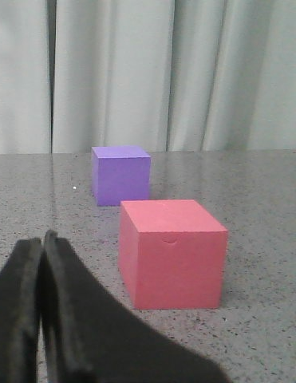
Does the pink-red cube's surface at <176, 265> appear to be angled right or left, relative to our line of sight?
Right
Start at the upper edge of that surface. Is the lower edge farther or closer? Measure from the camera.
Farther
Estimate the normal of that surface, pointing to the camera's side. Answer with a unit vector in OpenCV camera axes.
[0.22, 0.33, -0.92]
